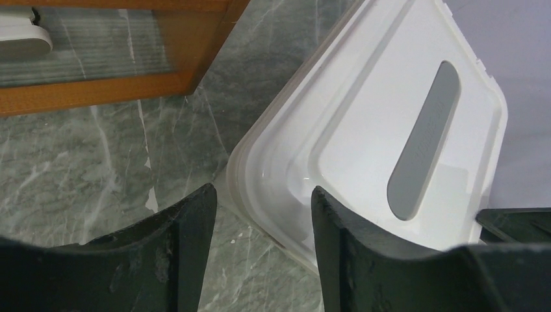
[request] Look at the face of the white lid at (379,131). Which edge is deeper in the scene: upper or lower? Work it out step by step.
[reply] Normal (right, down, forward): (0.50, -0.13, -0.85)
Result: upper
